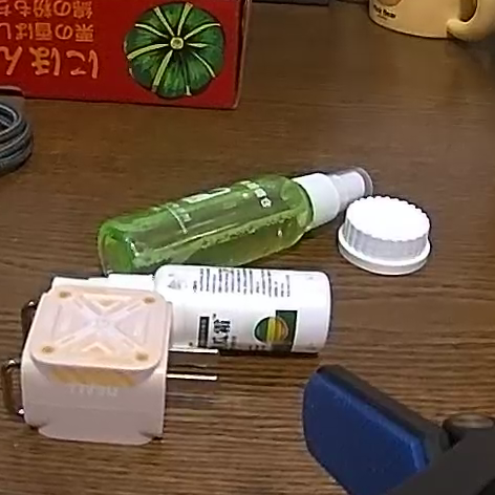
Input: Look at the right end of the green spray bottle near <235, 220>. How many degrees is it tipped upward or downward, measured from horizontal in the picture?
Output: 15 degrees up.
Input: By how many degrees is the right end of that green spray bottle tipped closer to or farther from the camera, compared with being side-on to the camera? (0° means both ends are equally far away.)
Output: 35 degrees farther.
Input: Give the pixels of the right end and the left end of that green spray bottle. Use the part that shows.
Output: <372, 182> and <97, 257>
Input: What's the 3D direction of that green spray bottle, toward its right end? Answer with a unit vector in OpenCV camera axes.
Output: (0.80, -0.23, 0.56)
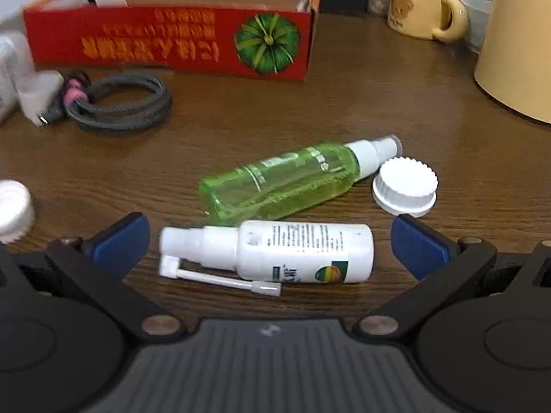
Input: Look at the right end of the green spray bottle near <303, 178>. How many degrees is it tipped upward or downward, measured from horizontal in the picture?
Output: 18 degrees up.
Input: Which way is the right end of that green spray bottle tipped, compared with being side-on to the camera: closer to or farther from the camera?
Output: Farther.
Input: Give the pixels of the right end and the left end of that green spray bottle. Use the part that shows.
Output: <400, 143> and <204, 209>
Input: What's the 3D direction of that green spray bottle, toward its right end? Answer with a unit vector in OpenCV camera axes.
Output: (0.86, -0.30, 0.41)
